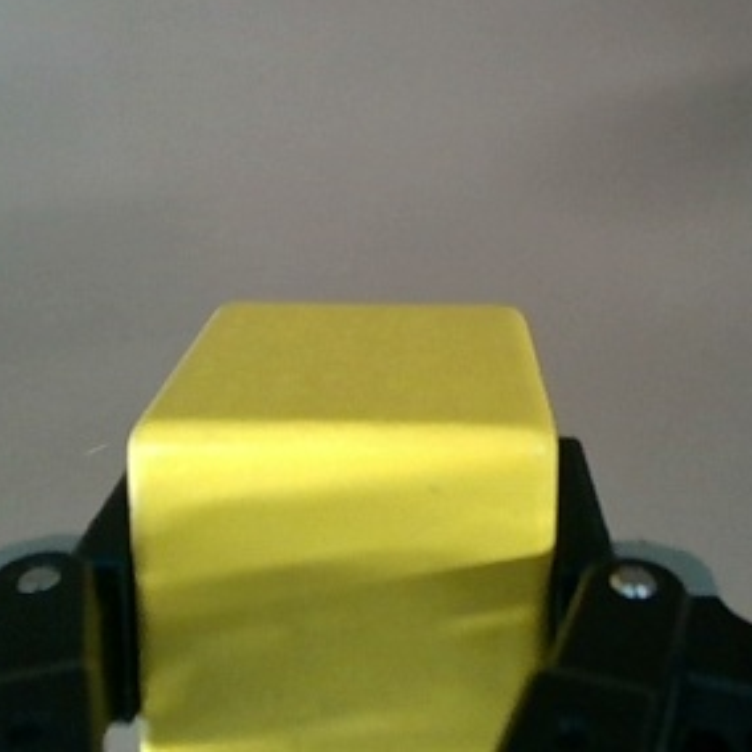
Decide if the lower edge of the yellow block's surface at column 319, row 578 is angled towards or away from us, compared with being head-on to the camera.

Away.

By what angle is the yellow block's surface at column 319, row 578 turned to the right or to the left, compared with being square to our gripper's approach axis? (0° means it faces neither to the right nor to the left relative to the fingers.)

1° right.

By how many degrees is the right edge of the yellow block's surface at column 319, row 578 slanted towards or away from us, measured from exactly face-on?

5° towards.

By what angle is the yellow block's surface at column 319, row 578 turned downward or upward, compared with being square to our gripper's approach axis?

2° up.

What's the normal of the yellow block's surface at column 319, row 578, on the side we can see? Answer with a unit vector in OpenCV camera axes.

(-0.04, 0.32, -0.95)

